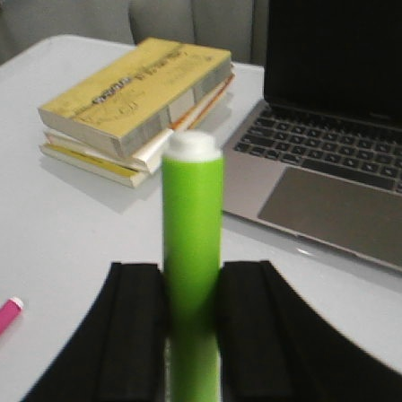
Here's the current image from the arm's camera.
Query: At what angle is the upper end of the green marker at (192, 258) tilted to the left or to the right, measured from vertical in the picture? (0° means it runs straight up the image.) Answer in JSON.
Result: {"direction": "none", "degrees": 0}
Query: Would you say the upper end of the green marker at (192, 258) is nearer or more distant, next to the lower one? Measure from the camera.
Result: Nearer
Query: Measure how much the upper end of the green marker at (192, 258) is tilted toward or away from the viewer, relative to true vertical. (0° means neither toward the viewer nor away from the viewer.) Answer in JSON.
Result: {"direction": "away", "degrees": 21}
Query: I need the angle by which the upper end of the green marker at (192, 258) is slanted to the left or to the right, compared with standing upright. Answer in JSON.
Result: {"direction": "right", "degrees": 11}
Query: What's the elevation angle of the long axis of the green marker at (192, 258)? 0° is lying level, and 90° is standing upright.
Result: 66 degrees
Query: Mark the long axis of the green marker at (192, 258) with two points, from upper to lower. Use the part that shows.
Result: (191, 131) and (193, 401)
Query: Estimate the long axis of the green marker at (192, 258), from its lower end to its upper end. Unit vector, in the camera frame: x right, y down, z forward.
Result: x=0.00, y=-0.93, z=-0.37
